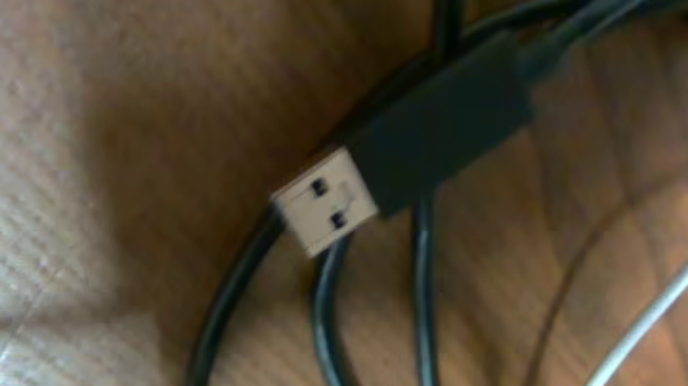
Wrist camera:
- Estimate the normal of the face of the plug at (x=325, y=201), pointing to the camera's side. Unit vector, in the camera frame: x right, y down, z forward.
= (-0.04, 0.36, -0.93)
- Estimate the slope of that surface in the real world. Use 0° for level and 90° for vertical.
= 24 degrees
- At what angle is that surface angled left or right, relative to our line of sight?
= Left by 4 degrees
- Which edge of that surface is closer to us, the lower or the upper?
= Upper
